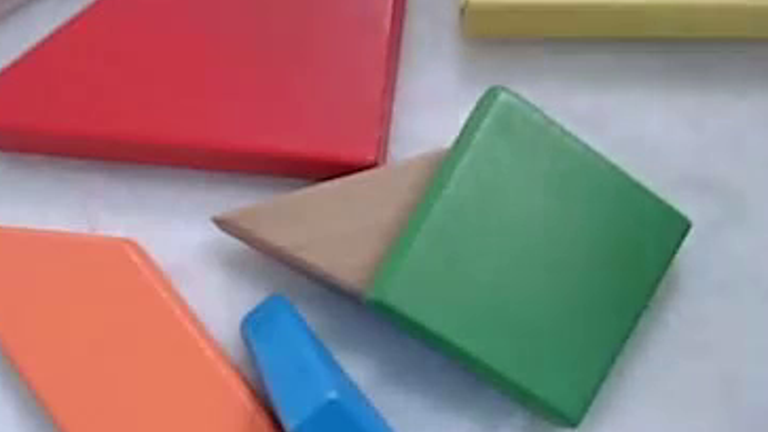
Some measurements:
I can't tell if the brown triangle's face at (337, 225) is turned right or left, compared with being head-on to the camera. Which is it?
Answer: Left.
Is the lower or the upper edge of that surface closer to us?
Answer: The lower edge.
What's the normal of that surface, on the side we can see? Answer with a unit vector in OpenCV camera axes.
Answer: x=-0.14, y=-0.34, z=-0.93
